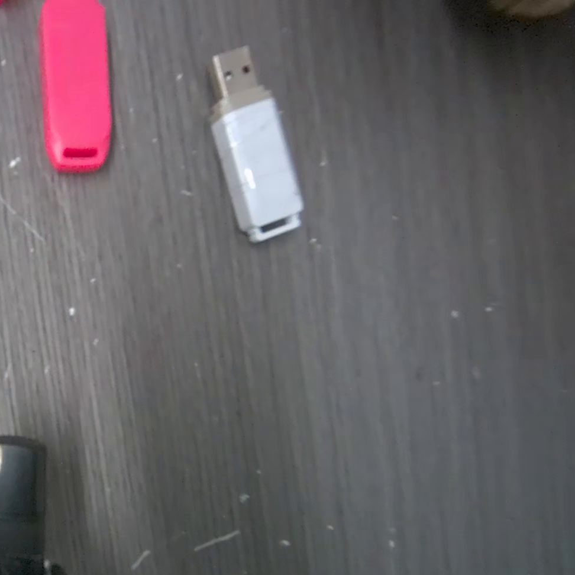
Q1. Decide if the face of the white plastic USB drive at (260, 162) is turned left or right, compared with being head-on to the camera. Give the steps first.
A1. Normal (right, down, forward): (0.63, -0.05, -0.78)
Result: right

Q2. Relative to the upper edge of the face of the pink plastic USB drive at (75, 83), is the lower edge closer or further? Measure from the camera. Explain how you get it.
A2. Normal (right, down, forward): (0.68, -0.07, -0.73)
Result: closer

